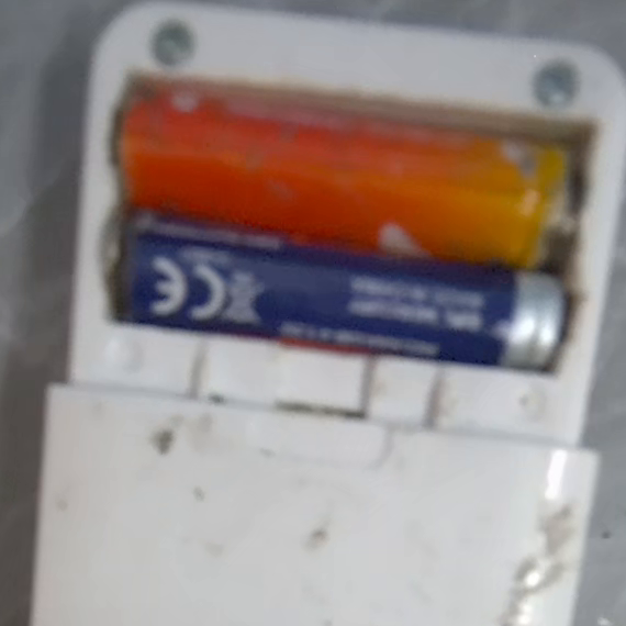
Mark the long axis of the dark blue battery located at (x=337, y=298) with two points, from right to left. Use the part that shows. (x=562, y=331) and (x=121, y=266)
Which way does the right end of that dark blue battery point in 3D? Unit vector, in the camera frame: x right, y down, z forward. [0.99, 0.15, 0.01]
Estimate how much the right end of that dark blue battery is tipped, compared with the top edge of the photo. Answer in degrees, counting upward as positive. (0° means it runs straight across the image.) -8
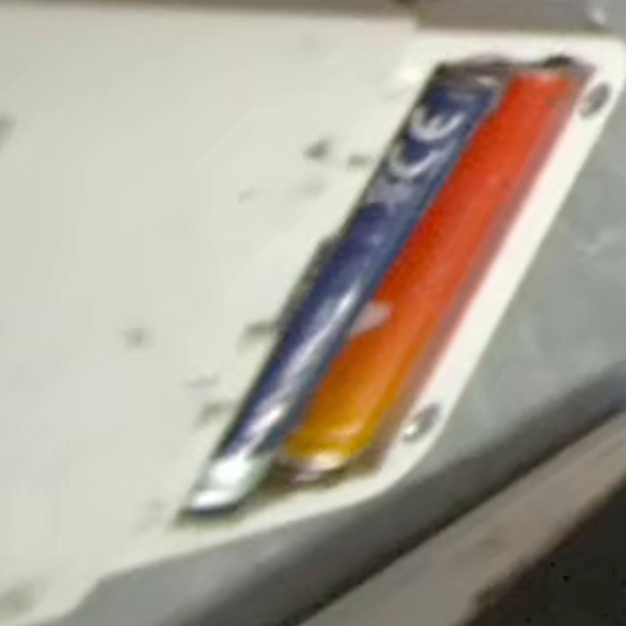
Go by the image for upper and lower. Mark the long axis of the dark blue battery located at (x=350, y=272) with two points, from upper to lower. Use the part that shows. (x=471, y=63) and (x=208, y=516)
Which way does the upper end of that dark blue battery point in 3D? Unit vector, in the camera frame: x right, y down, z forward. [0.33, -0.84, -0.44]
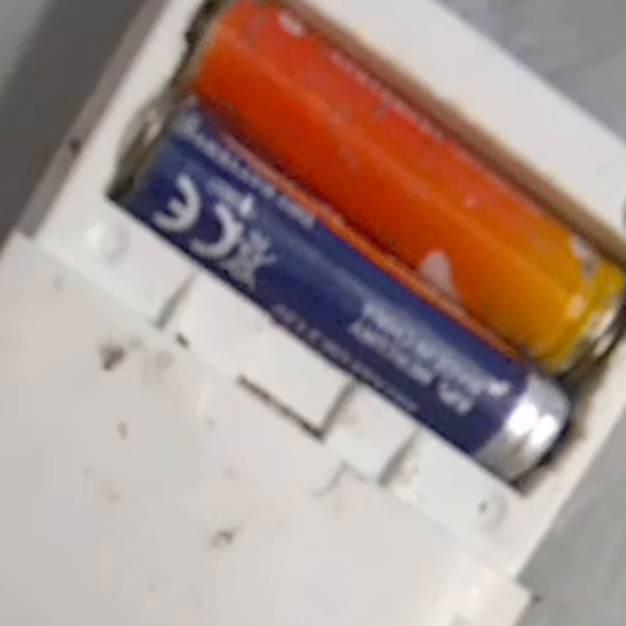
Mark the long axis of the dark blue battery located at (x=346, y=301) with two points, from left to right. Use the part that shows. (x=144, y=153) and (x=550, y=450)
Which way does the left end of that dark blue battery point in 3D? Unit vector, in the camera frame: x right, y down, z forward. [-0.81, -0.56, -0.18]
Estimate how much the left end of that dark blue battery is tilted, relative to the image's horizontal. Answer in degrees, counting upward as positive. 36
